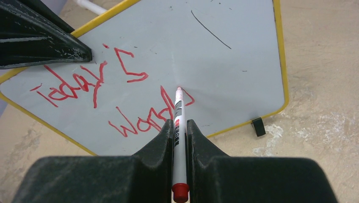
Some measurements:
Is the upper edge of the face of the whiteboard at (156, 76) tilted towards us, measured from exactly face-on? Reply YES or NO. YES
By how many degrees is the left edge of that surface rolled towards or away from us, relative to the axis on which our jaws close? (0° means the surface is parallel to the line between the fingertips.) towards by 5 degrees
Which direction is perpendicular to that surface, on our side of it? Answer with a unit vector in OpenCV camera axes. [0.08, 0.65, -0.76]
